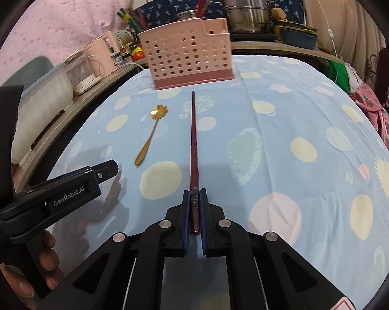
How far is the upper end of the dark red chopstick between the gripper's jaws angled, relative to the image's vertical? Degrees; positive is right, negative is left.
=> -1
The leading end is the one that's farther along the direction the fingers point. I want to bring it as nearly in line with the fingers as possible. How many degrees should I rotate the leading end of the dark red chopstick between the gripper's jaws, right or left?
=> Turn it 1 degree right
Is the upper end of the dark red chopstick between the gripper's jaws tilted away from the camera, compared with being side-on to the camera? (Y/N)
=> Y
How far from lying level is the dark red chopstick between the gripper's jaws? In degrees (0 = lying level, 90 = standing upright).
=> 3 degrees
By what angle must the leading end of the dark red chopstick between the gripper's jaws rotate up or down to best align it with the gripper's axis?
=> Turn it 31 degrees down
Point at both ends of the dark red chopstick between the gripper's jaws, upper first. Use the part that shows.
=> (x=193, y=90) and (x=195, y=235)
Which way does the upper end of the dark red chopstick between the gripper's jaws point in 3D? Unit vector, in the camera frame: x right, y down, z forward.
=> x=-0.01, y=-0.71, z=0.70
